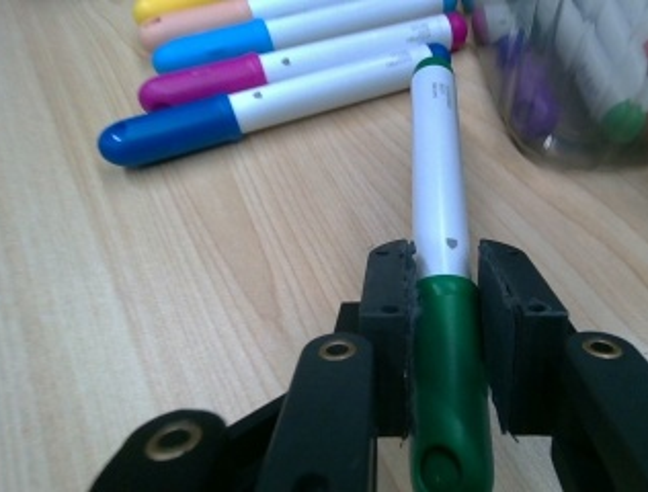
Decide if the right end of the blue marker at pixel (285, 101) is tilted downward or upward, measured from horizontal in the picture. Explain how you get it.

Ends: right (448, 56); left (101, 152)
Result: up

